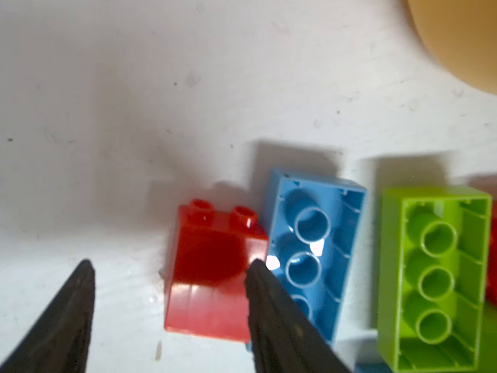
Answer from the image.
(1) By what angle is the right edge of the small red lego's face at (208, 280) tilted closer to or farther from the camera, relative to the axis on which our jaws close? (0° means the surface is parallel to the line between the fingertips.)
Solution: 1 deg farther
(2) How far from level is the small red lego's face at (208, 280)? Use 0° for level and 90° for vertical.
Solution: 1 deg
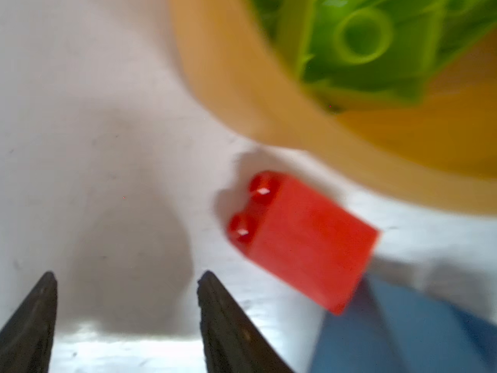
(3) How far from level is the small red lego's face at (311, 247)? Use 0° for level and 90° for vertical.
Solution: 1 deg
